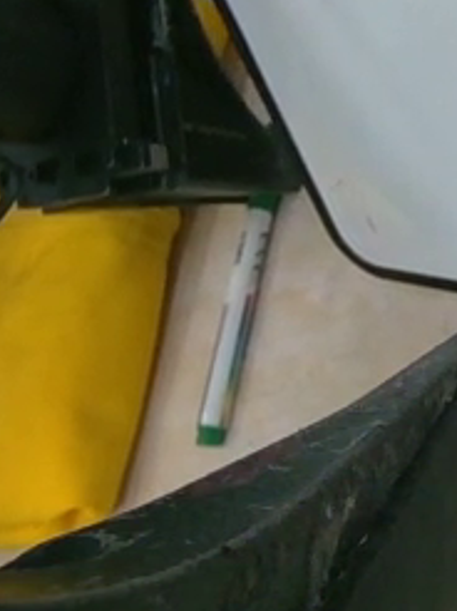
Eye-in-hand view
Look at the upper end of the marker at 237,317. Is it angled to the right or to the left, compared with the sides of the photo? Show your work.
Ends: upper 265,193; lower 208,446
Result: to the right
